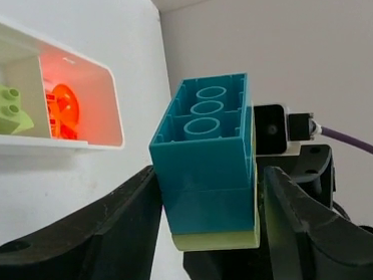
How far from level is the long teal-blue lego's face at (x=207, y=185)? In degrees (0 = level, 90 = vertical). 88°
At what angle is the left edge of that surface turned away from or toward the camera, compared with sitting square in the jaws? toward the camera by 1°
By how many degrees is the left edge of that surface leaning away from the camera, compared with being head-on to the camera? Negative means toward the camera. 3
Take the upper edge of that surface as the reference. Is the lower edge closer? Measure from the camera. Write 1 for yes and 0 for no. 0
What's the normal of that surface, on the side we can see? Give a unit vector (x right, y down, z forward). (-0.08, 0.56, -0.82)
